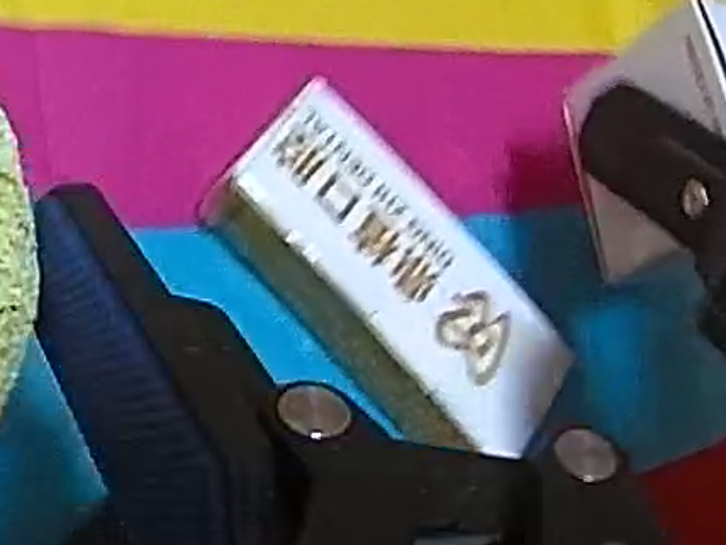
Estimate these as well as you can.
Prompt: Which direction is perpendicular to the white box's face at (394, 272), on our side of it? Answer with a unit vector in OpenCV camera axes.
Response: [0.52, -0.35, -0.77]

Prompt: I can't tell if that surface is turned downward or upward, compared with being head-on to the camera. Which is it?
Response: up

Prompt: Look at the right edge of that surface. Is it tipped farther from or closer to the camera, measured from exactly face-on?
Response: farther

